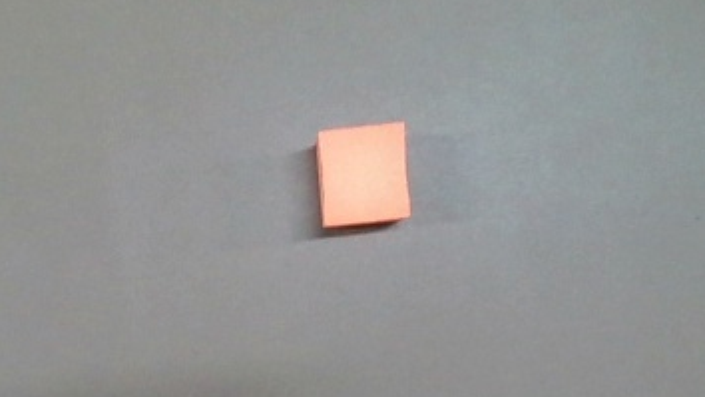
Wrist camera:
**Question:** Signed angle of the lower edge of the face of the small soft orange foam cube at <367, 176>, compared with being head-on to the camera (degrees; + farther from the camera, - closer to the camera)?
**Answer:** -3

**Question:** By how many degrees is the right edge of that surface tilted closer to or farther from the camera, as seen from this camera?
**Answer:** farther by 3°

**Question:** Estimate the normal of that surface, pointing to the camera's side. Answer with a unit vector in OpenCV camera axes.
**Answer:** x=0.04, y=-0.02, z=-1.00

